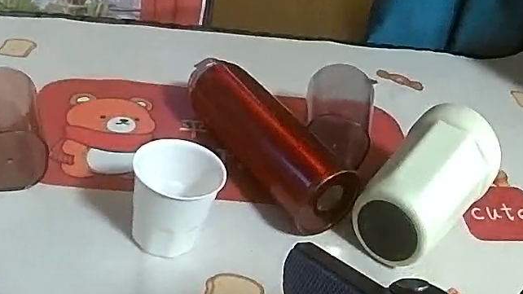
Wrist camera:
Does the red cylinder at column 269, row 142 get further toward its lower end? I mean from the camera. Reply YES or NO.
NO

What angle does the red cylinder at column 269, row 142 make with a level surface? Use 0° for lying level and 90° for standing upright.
1 deg.

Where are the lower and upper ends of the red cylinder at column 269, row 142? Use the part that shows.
column 340, row 220 and column 196, row 66

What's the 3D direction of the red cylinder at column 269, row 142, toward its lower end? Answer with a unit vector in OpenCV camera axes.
x=0.53, y=0.58, z=-0.62

